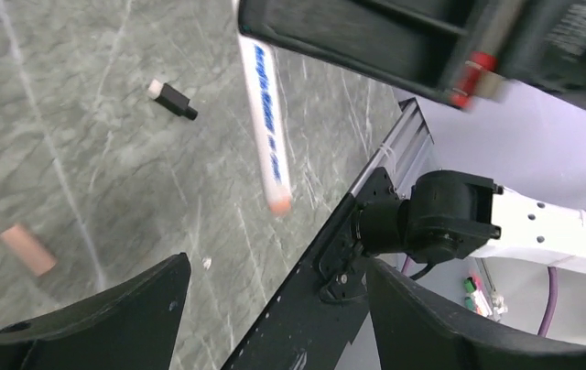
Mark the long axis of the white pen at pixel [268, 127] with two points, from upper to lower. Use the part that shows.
[254, 30] and [281, 214]

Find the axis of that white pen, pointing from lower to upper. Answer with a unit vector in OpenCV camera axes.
(-0.11, -0.91, -0.39)

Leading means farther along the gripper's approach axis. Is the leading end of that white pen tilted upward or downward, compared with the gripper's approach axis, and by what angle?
69 degrees upward

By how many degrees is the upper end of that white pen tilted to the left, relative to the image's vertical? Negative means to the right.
8

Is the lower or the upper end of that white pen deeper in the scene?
the lower end

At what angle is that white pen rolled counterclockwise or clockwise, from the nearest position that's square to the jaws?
7 degrees counterclockwise

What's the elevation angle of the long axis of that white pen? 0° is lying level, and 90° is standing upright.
20 degrees

